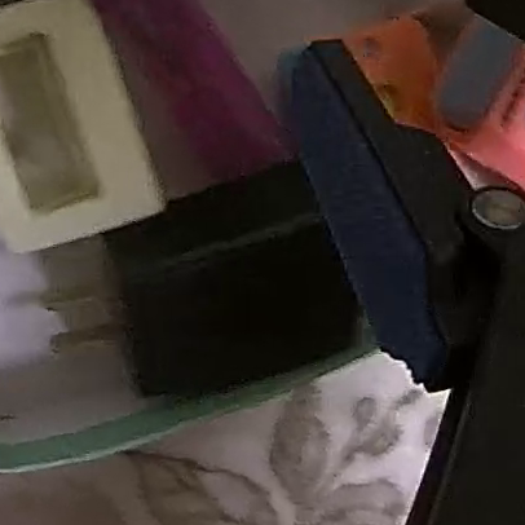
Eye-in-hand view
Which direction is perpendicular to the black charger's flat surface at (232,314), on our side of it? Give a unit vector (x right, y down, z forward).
x=0.34, y=0.48, z=-0.81

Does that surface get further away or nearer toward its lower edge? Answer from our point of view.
Further away

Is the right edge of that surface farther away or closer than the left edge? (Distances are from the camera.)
Farther away

